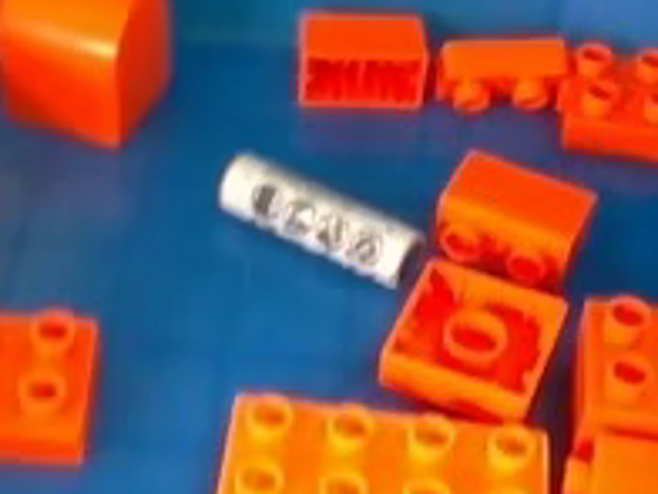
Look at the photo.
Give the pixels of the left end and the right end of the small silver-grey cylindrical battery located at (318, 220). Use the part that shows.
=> (224, 179) and (411, 262)
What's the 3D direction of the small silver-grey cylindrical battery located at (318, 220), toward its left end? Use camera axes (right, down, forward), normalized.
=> [-0.86, -0.38, 0.34]
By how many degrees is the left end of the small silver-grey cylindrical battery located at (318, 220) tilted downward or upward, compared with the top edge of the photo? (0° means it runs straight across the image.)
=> Upward by 24 degrees
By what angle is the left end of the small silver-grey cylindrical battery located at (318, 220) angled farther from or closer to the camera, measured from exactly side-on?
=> Farther from the camera by 21 degrees
